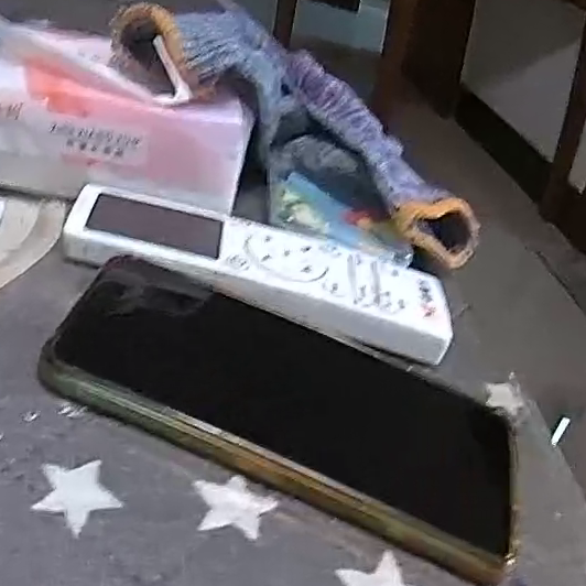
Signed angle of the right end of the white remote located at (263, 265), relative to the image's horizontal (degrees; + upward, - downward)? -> -18
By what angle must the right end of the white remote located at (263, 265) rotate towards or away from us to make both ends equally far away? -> turn it towards us by 2 deg
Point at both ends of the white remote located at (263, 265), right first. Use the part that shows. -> (452, 333) and (68, 208)
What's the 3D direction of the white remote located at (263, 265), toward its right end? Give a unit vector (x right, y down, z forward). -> x=0.96, y=0.28, z=0.08
